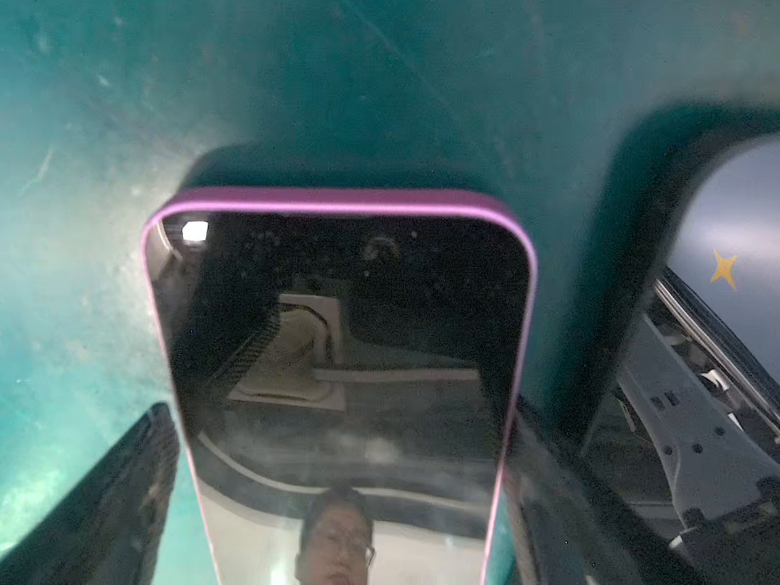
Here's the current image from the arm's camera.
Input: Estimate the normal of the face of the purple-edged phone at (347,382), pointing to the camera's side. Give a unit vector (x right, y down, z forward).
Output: [0.05, 0.54, -0.84]
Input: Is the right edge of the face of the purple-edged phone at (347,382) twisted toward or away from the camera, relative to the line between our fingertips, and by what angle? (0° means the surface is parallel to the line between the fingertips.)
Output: toward by 5°
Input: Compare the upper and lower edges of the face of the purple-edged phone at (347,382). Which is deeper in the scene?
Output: lower
